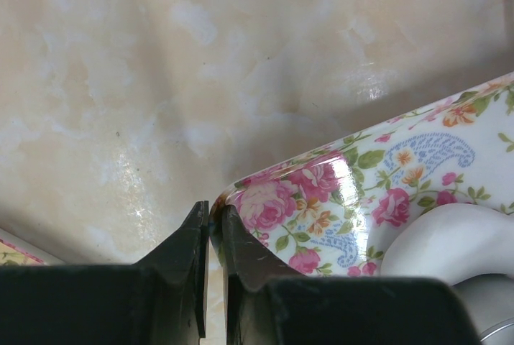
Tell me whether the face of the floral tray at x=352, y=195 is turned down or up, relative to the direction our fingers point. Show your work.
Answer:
Normal (right, down, forward): (0.03, 0.20, -0.98)
Fingers: (-0.09, -0.76, 0.64)
Result: Up
